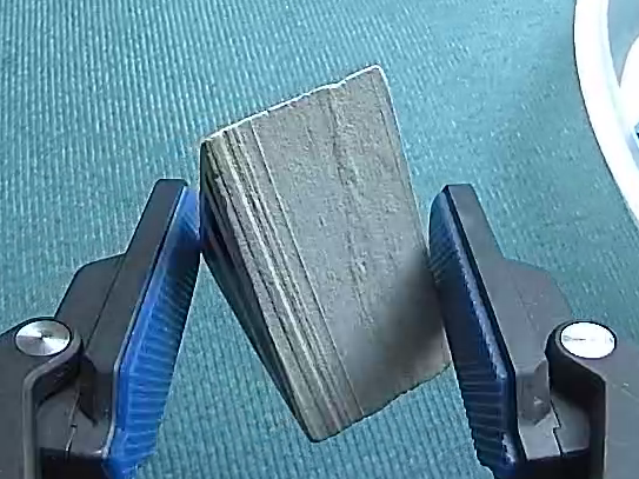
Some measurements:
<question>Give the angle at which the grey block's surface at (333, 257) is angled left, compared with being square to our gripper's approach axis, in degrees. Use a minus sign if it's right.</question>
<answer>-23</answer>
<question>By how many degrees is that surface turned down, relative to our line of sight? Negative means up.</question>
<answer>14</answer>
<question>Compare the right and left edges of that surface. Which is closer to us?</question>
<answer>left</answer>
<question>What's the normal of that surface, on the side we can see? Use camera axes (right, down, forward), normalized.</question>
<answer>x=0.40, y=0.20, z=-0.89</answer>
